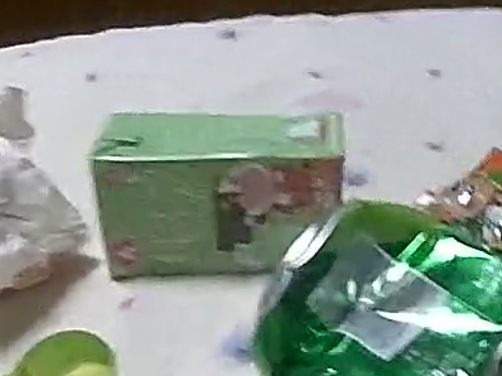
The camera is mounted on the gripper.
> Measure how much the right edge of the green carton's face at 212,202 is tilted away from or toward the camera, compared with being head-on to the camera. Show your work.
Normal (right, down, forward): x=-0.06, y=0.47, z=-0.88
Result: toward the camera by 6°
